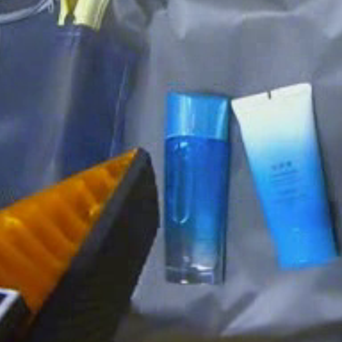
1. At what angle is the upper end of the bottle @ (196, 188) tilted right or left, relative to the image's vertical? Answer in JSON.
{"direction": "right", "degrees": 2}
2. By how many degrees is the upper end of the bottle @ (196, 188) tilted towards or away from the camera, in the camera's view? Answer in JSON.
{"direction": "towards", "degrees": 5}
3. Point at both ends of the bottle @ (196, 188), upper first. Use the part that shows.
(201, 92) and (194, 283)
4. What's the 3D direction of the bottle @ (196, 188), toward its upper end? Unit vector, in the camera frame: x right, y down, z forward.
(0.06, -1.00, -0.05)
